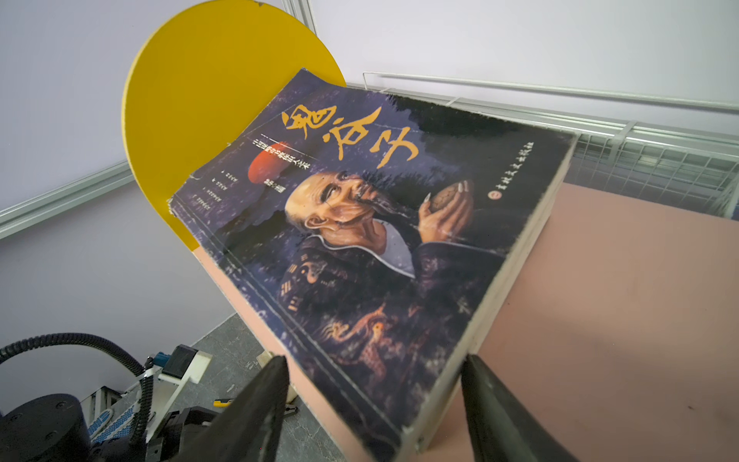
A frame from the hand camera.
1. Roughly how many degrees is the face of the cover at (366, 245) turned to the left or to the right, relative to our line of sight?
20 degrees left
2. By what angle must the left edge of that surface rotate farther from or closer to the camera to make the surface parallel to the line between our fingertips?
turn it 16 degrees closer to the camera
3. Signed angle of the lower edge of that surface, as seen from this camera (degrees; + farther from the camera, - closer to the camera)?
-33
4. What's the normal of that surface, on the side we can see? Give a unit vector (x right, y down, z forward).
[-0.28, -0.56, -0.78]
